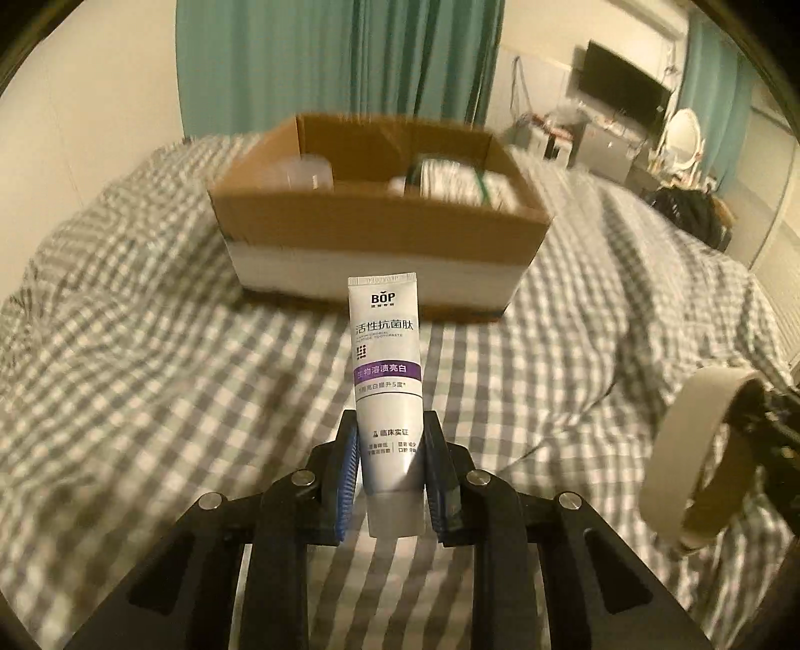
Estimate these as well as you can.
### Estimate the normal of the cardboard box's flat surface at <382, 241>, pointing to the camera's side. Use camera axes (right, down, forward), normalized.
(-0.01, 0.78, -0.63)

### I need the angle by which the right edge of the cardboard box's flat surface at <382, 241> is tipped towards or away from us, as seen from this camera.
Towards by 3 degrees

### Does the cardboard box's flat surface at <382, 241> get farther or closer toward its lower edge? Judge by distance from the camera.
Farther

